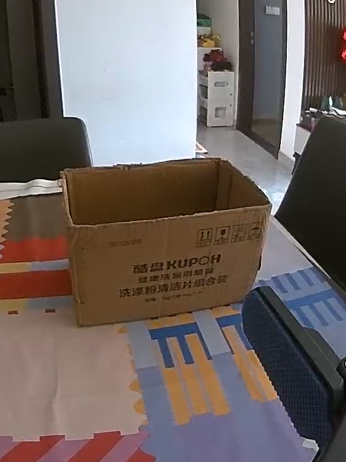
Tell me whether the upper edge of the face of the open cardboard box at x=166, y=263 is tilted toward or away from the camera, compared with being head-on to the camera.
toward
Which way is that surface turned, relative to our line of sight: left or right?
right
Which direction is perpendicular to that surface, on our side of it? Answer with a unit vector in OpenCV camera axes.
(0.28, 0.55, -0.79)
